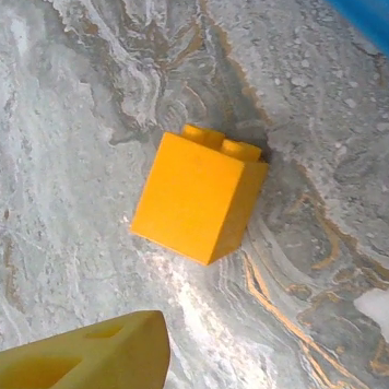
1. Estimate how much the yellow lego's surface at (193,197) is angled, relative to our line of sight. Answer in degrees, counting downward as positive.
4
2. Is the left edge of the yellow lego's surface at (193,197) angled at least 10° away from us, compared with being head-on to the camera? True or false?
true
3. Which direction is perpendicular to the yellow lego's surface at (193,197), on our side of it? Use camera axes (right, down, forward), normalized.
[-0.41, 0.05, -0.91]
